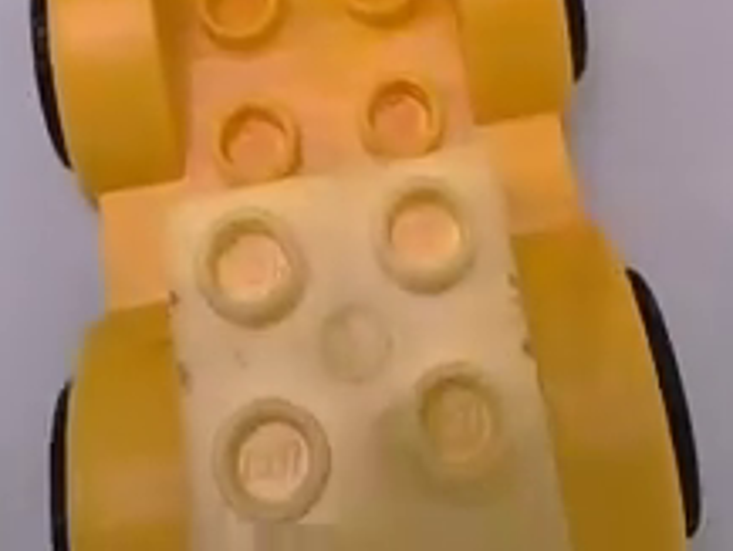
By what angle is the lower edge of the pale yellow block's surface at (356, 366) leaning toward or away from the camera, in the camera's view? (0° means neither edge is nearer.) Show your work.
Normal (right, down, forward): [-0.05, -0.17, -0.98]
Result: 7 deg toward the camera
